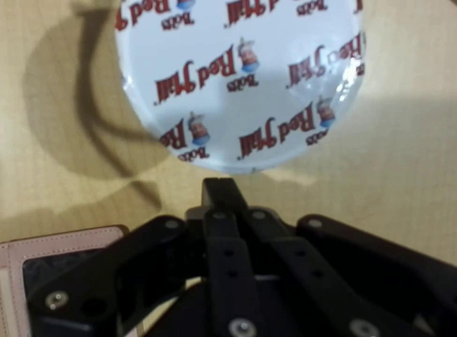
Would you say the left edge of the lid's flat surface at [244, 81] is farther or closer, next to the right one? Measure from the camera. Closer.
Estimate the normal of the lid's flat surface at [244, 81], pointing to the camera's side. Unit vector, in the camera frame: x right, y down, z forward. (0.26, 0.12, -0.96)
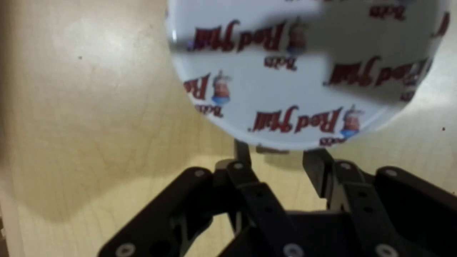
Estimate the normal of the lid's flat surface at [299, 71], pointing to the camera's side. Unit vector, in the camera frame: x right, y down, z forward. (-0.09, 0.32, -0.94)
